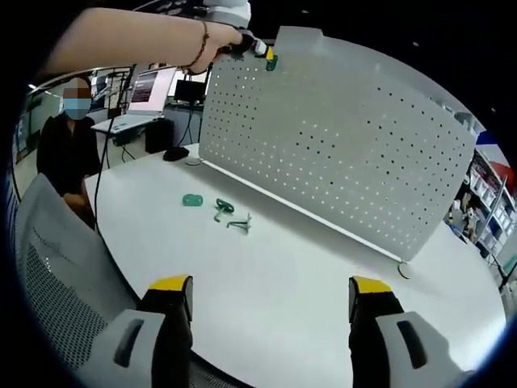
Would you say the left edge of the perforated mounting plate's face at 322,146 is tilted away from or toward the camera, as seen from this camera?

away from the camera

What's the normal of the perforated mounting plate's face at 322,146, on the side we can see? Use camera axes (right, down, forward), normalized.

(-0.53, 0.34, -0.78)

